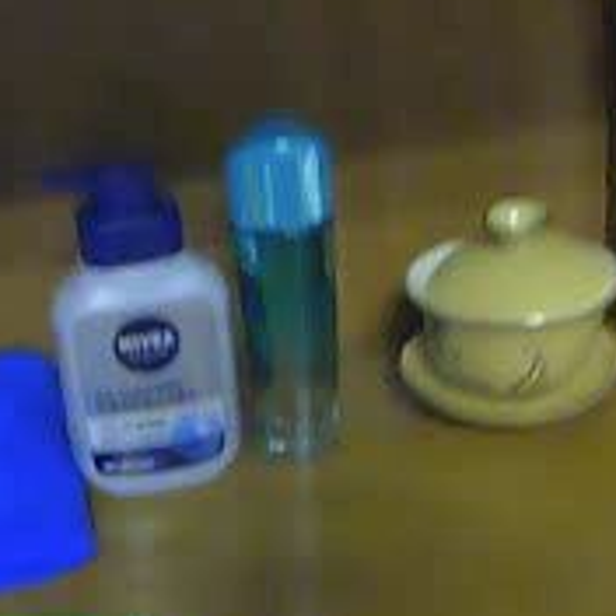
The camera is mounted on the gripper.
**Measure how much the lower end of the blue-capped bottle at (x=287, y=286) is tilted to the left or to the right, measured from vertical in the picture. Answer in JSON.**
{"direction": "right", "degrees": 4}

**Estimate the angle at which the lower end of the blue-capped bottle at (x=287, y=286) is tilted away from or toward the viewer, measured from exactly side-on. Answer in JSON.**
{"direction": "away", "degrees": 28}

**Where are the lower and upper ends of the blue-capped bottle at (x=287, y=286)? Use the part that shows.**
(x=296, y=457) and (x=271, y=116)

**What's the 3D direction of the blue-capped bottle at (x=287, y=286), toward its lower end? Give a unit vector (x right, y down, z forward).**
x=0.05, y=0.88, z=0.47

